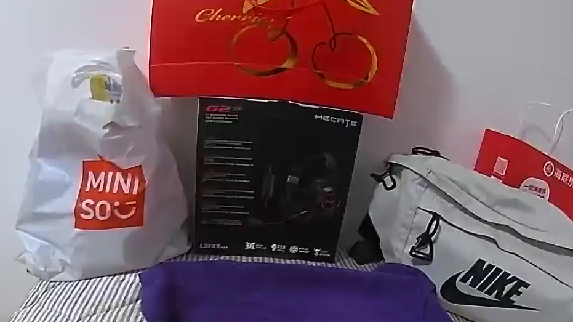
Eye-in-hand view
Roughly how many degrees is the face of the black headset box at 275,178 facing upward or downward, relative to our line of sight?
Downward by 14 deg

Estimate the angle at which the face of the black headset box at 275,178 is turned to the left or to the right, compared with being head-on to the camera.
To the right by 5 deg

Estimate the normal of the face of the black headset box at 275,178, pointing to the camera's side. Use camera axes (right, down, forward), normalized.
x=0.11, y=0.20, z=-0.97

